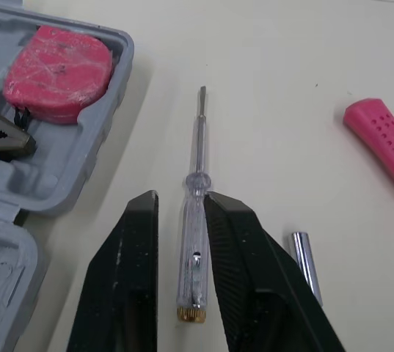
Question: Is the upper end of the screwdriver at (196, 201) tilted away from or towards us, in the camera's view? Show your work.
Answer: Ends: upper (203, 86); lower (188, 321)
Axis, lower to upper (right, down, forward): (0.06, -0.91, 0.41)
Result: away

